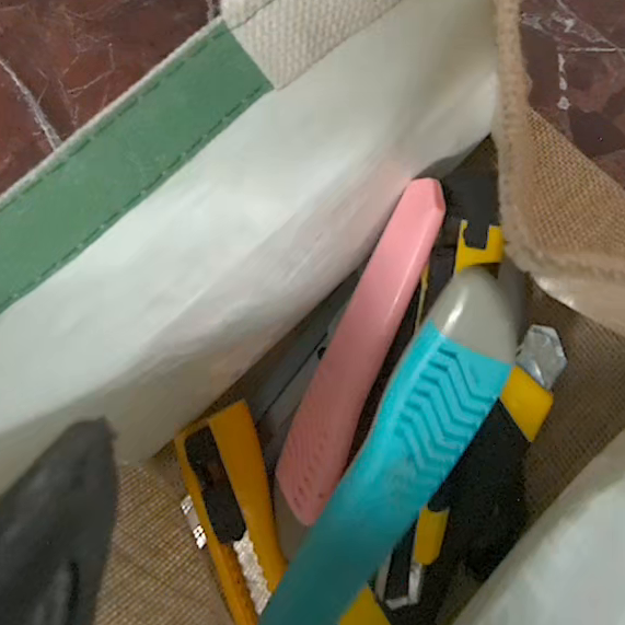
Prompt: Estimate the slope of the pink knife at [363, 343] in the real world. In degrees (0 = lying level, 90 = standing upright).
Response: 16 deg.

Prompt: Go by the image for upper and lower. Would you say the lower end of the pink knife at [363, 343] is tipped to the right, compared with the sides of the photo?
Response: No.

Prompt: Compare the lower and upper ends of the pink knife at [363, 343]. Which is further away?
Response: The lower end.

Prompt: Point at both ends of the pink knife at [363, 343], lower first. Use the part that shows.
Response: [278, 534] and [434, 179]

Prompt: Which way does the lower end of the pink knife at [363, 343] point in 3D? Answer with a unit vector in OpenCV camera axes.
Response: (-0.40, 0.84, 0.38)

